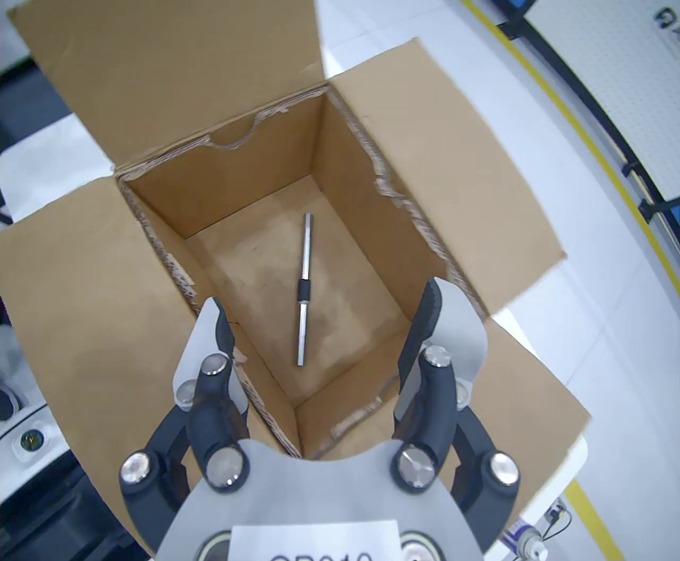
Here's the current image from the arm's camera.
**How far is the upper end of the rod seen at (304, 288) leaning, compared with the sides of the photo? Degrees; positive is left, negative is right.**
-3

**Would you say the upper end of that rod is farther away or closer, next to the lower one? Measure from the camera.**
farther away

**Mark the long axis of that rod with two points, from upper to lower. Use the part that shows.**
(308, 212) and (300, 366)

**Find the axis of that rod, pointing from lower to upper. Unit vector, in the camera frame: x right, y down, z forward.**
[0.03, -0.99, 0.16]

